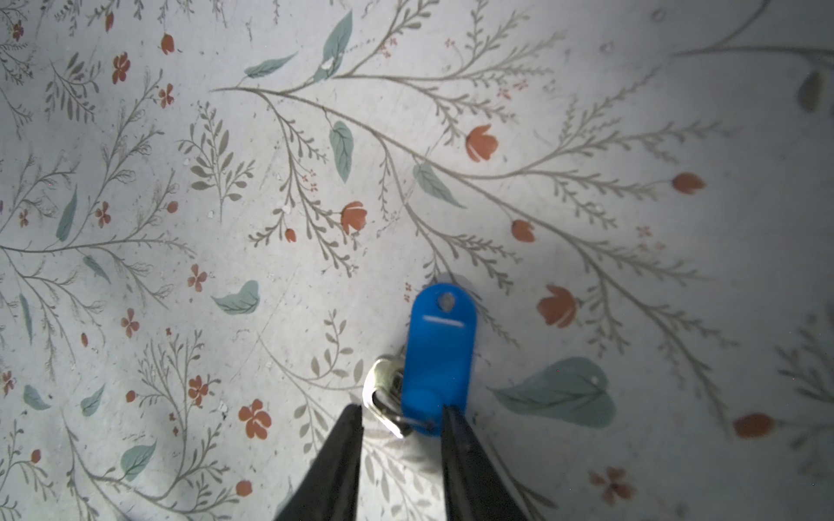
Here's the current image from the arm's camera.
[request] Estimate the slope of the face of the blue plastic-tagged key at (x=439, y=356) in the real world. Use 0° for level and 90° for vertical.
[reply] 5°
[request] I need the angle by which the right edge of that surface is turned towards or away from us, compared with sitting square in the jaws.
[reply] Towards by 15°
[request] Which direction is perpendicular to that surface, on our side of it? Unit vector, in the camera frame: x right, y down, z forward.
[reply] [-0.20, -0.05, -0.98]
